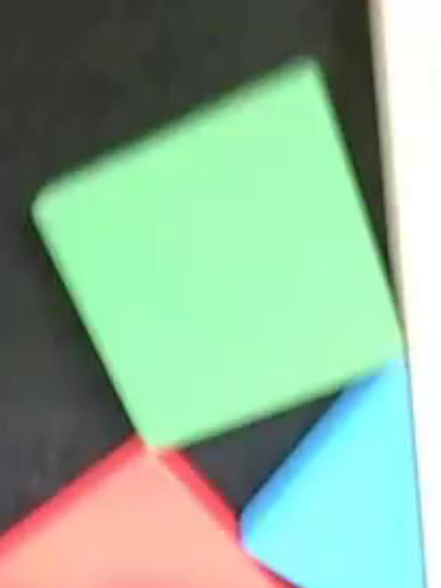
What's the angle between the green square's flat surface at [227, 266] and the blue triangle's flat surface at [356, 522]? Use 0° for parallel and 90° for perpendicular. 1 degree
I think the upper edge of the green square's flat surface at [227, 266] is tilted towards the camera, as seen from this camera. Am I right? Yes
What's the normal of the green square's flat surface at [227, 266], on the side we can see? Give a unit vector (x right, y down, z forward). [0.02, 0.28, -0.96]
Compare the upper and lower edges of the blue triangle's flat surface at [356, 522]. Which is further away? The lower edge
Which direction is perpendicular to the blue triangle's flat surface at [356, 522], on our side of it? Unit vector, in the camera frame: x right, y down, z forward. [0.04, 0.29, -0.96]
